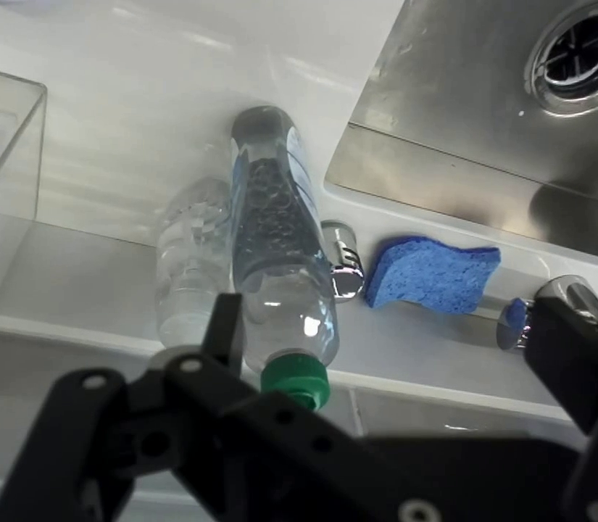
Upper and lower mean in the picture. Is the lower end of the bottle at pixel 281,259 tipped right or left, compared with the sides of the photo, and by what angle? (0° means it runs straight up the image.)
7 degrees right
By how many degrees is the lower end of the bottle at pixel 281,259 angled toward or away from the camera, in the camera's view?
40 degrees toward the camera
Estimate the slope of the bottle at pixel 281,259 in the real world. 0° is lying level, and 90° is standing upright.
76 degrees
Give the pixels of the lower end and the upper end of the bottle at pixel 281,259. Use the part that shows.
300,411 and 261,107
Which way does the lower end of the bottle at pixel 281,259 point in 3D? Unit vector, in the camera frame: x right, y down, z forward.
(0.12, 0.80, -0.59)
